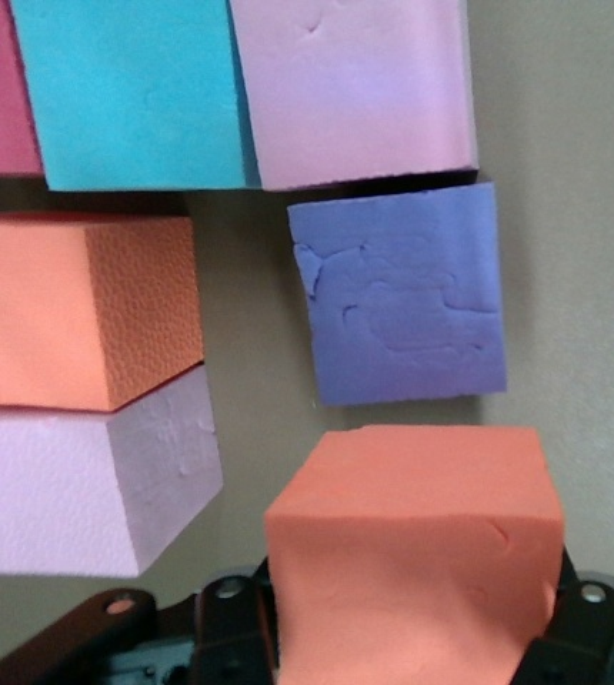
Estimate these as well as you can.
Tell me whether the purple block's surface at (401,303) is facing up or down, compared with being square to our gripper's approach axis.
down
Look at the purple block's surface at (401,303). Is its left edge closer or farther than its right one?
farther
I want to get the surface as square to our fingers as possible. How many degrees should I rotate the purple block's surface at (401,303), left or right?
turn it 3° right
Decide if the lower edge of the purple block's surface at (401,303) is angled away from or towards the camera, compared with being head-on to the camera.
away from the camera
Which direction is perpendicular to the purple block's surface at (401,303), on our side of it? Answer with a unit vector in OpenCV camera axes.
x=-0.31, y=0.27, z=-0.91
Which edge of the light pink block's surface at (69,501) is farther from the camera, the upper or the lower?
the lower edge
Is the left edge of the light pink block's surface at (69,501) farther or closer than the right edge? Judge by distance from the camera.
farther
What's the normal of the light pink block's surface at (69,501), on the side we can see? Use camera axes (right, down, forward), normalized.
x=-0.28, y=0.26, z=-0.92
